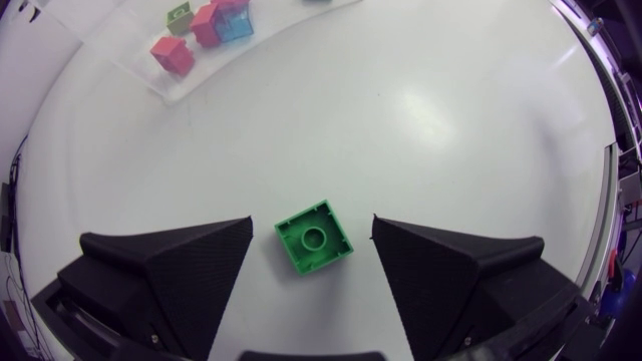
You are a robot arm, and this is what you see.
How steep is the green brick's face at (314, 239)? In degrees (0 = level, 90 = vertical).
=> 6°.
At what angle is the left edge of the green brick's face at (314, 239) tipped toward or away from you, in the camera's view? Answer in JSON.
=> {"direction": "toward", "degrees": 2}
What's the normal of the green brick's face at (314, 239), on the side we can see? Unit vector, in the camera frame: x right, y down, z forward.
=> x=0.07, y=-0.26, z=-0.96
